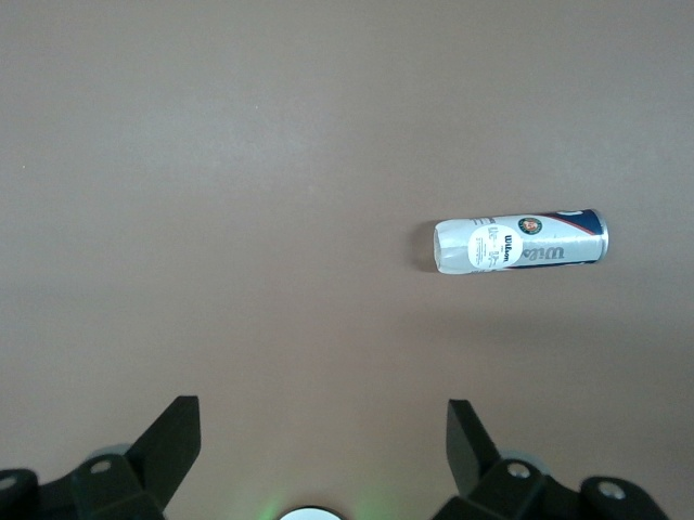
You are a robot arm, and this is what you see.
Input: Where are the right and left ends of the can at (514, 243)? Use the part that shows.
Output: (607, 233) and (434, 252)
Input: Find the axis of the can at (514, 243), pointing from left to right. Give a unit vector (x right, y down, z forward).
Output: x=0.99, y=-0.11, z=-0.07
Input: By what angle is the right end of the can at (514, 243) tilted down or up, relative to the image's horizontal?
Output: 6 deg up
